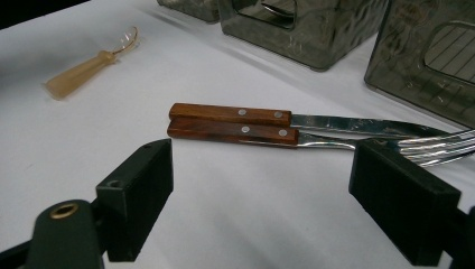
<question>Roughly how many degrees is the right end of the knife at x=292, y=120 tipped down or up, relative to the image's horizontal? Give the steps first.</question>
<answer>Ends: right x=446, y=134; left x=169, y=108
Result: 5° down.</answer>
